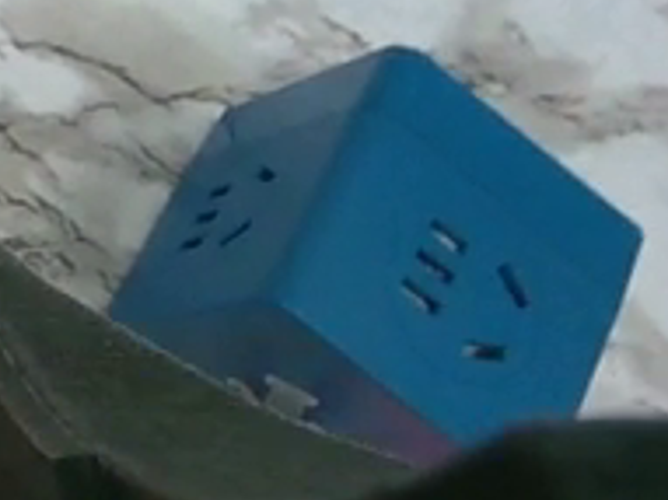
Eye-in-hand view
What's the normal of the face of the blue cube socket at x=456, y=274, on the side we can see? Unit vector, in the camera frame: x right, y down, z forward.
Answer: [0.60, -0.17, -0.78]
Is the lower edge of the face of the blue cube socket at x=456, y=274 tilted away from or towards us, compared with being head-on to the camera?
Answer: towards us
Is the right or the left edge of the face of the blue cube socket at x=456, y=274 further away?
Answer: the right edge
